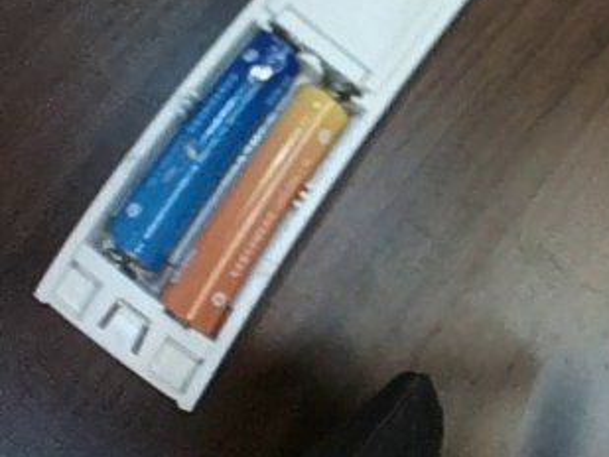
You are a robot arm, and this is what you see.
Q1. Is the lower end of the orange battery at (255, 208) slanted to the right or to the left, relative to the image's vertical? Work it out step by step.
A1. Ends: lower (184, 323); upper (332, 96)
Result: to the left

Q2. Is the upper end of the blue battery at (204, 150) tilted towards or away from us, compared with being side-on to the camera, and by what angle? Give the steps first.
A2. Ends: upper (287, 43); lower (127, 263)
Axis, lower to upper (right, down, forward): (0.56, -0.82, 0.11)
Result: away from us by 6 deg

